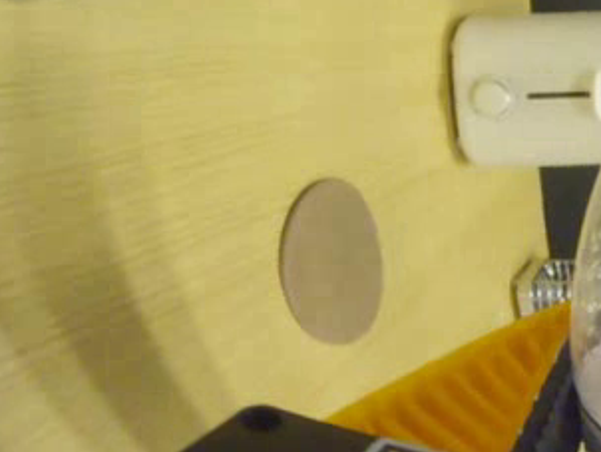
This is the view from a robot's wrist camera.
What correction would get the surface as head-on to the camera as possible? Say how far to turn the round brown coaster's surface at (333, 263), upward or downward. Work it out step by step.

Normal (right, down, forward): x=0.77, y=0.02, z=-0.63
Result: turn it 3° upward

